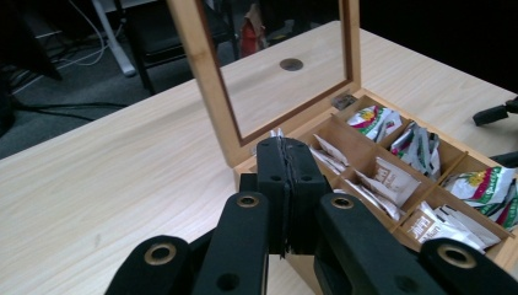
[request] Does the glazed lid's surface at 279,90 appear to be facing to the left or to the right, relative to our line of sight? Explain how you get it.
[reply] Normal (right, down, forward): x=0.58, y=0.21, z=-0.78
Result: Right
